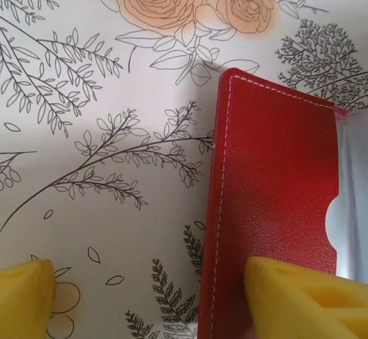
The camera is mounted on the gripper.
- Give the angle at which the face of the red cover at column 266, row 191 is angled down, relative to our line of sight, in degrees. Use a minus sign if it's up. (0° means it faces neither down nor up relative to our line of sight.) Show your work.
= Normal (right, down, forward): [0.43, -0.09, -0.90]
Result: -2
